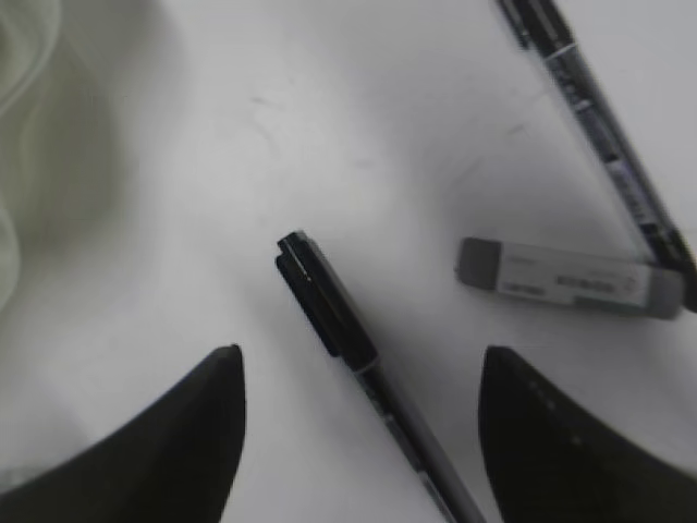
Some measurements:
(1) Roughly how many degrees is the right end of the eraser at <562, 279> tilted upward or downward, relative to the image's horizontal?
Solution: Down by 9 degrees.
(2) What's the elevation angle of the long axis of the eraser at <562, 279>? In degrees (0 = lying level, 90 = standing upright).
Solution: 1 degree.
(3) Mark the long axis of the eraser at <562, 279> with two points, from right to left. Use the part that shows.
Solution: <683, 297> and <458, 263>
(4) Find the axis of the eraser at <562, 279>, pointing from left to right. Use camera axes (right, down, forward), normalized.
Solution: x=0.98, y=0.15, z=-0.10
